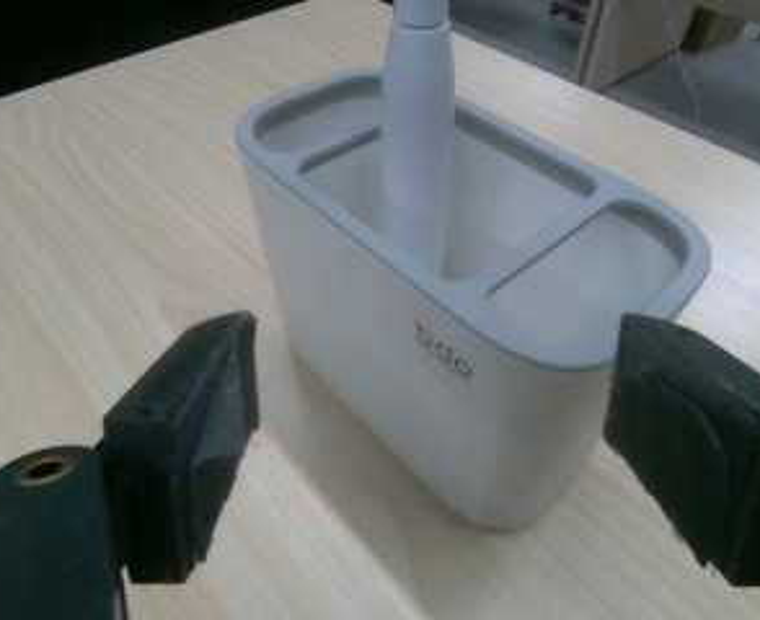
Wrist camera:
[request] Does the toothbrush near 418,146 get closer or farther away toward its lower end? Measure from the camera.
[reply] farther away
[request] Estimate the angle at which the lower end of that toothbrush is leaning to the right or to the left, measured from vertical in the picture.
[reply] left by 2 deg
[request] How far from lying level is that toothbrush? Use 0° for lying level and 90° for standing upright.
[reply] 84 deg
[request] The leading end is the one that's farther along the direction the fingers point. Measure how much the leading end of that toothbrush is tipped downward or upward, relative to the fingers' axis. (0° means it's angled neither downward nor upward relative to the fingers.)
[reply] down by 64 deg
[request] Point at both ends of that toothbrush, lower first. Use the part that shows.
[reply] 414,274 and 422,0
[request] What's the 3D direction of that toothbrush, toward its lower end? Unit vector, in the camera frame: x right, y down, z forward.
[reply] [0.02, 0.72, 0.69]
